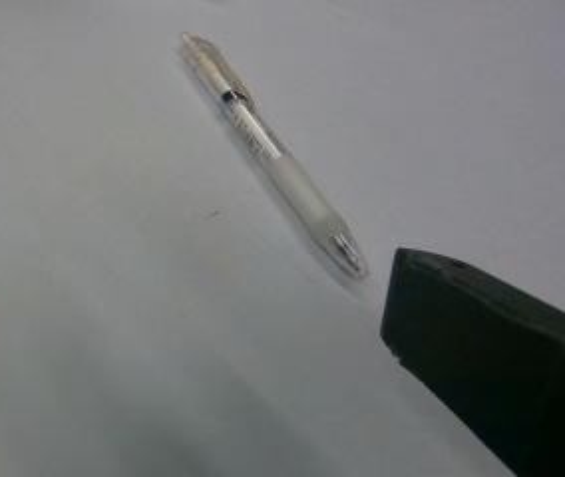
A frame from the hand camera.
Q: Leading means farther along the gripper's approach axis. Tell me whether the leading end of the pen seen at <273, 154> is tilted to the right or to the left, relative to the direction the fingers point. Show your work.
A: Ends: upper <184, 34>; lower <361, 277>
Axis, lower to upper (right, down, forward): x=-0.48, y=-0.79, z=0.38
Fingers: x=-0.30, y=-0.31, z=0.90
Result: Left
